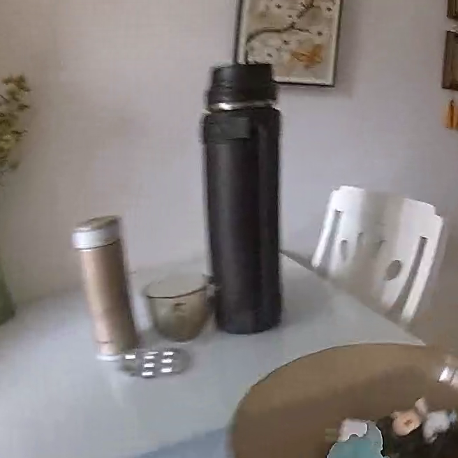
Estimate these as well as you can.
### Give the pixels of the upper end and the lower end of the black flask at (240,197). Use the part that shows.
(241,63) and (249,333)

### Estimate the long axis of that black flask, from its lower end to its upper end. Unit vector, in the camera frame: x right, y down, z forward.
(-0.08, -0.98, -0.18)

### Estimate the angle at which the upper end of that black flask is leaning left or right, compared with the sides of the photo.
Left by 2°

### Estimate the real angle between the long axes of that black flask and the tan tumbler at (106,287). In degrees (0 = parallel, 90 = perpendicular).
1°

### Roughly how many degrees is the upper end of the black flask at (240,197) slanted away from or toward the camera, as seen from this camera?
Toward by 7°

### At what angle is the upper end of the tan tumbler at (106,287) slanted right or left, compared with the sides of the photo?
Left by 10°

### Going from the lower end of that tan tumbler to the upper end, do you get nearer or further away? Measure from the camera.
Nearer

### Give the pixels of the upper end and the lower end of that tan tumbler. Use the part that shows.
(96,218) and (120,357)

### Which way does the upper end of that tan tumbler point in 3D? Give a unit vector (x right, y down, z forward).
(-0.07, -0.98, -0.20)

